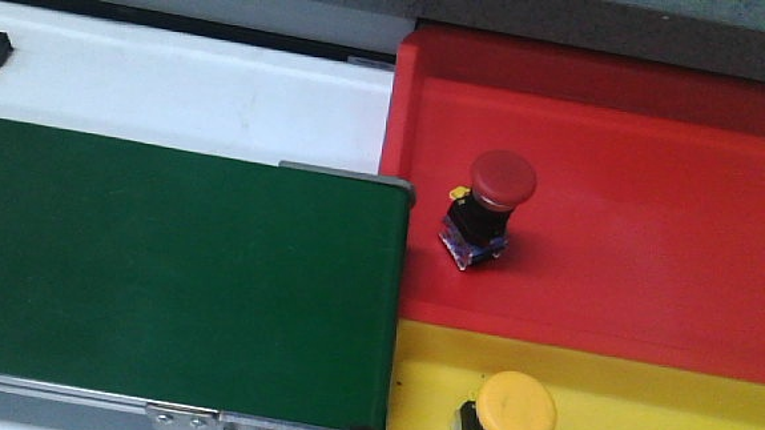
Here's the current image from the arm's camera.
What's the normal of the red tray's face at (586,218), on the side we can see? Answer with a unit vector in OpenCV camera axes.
[0.14, -0.61, -0.78]

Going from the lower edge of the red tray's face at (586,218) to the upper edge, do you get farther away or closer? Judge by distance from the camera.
Farther away.

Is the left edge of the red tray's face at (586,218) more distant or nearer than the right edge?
Nearer.

